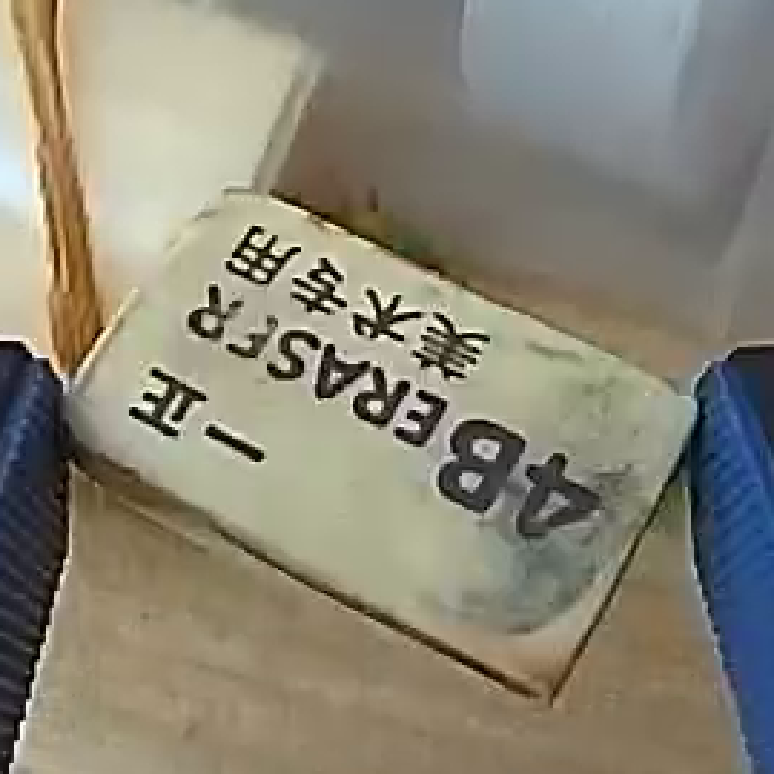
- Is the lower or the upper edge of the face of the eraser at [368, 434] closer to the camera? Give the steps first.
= Normal (right, down, forward): x=0.01, y=-0.42, z=-0.91
Result: Lower
